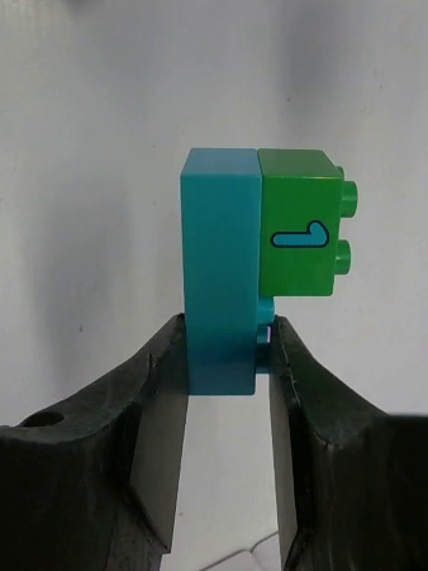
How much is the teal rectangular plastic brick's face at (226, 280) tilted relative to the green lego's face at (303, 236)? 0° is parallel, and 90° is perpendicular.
5°

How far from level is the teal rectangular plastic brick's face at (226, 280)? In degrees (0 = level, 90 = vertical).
31°

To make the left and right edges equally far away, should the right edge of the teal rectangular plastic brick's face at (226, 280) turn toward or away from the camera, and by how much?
turn it 3° away from the camera

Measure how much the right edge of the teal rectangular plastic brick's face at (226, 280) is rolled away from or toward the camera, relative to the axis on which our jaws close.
0°

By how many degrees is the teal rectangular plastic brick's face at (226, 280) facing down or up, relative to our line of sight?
25° down

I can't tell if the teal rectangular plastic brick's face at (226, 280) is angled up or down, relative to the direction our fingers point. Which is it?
up

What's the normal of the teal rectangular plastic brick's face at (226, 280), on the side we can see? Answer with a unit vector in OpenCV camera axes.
[-0.07, 0.43, -0.90]

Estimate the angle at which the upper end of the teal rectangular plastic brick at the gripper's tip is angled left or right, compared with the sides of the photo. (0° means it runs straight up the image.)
0°

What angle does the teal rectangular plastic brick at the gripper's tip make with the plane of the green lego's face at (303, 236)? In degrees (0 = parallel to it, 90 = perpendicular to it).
0°

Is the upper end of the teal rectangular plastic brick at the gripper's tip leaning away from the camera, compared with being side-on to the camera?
no

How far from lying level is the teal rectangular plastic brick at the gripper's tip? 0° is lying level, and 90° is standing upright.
2°

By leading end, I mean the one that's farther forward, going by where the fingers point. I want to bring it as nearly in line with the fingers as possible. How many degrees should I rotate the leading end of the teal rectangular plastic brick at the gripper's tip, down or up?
turn it 63° down

